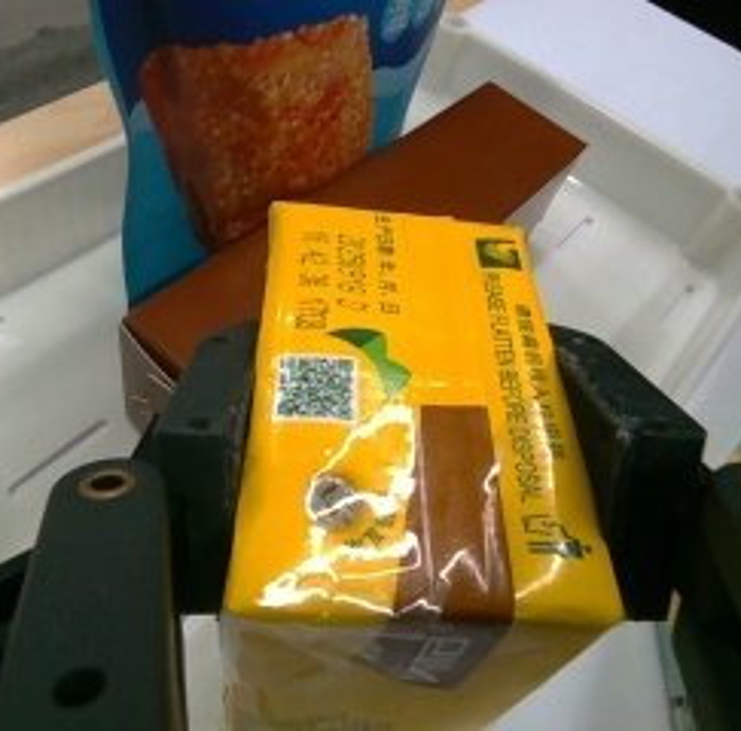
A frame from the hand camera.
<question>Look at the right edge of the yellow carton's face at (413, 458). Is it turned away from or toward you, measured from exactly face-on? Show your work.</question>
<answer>Normal (right, down, forward): [0.14, -0.61, -0.78]
Result: Away from me.</answer>
